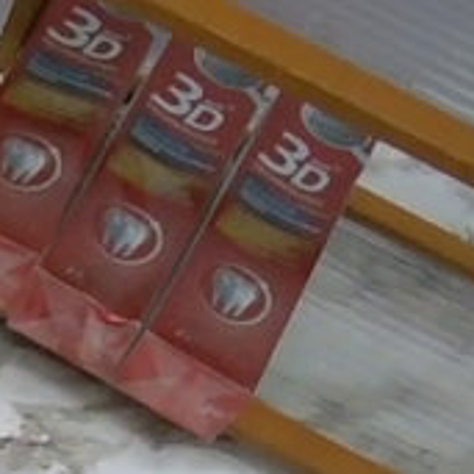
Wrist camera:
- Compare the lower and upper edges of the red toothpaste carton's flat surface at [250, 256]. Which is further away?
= Upper
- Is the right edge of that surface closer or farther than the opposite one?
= Farther
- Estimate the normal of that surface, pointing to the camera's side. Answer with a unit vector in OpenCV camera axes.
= x=0.44, y=-0.62, z=-0.64
